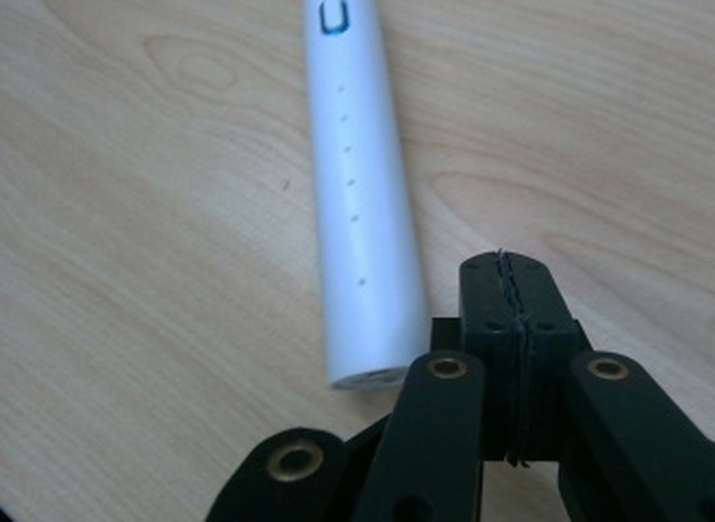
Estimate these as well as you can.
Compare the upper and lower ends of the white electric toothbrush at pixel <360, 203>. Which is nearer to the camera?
Lower.

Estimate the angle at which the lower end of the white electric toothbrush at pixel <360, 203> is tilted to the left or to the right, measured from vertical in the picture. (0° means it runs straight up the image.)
6 degrees right.

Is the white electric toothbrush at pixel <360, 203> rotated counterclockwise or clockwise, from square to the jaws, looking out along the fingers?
CCW.

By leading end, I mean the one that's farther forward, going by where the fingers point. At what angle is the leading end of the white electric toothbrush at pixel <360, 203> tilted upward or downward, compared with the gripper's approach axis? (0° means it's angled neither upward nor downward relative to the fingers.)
57 degrees up.

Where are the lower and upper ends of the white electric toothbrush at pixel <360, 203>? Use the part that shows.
<381, 386> and <338, 0>

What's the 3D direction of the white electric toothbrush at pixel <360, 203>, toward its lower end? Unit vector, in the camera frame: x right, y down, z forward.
x=0.10, y=0.95, z=-0.29

